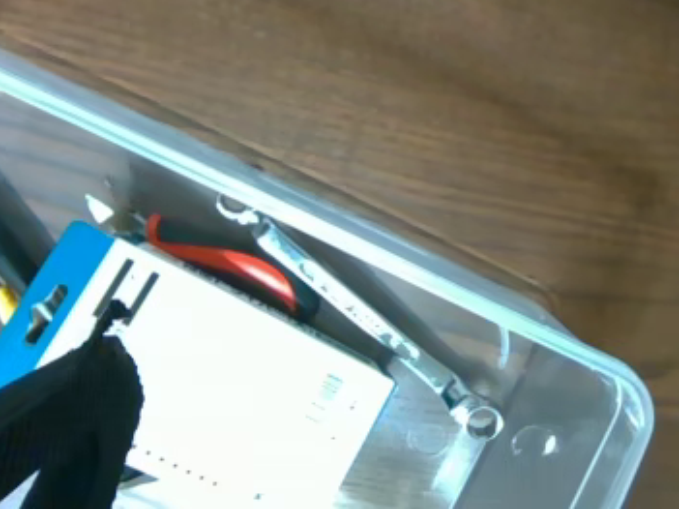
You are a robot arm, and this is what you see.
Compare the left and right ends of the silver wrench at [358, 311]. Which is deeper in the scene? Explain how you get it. Ends: right [500, 430]; left [221, 194]
Axis, left to right (right, down, forward): (0.74, 0.64, 0.18)
Result: the right end
